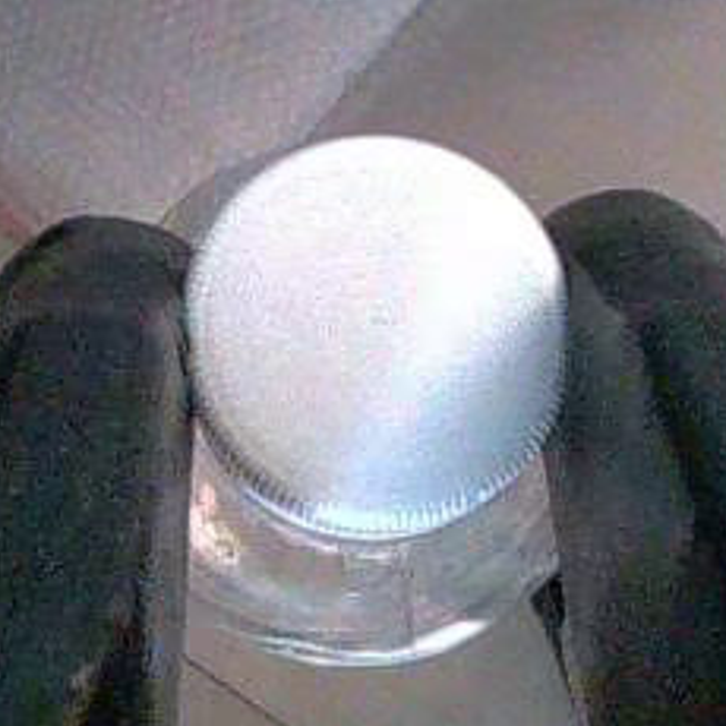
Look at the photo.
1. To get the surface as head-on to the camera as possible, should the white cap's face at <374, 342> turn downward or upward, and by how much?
Turn it 2 degrees up
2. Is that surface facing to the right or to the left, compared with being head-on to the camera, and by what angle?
3 degrees left
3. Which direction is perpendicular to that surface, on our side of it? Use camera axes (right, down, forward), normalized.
x=-0.06, y=0.06, z=-1.00
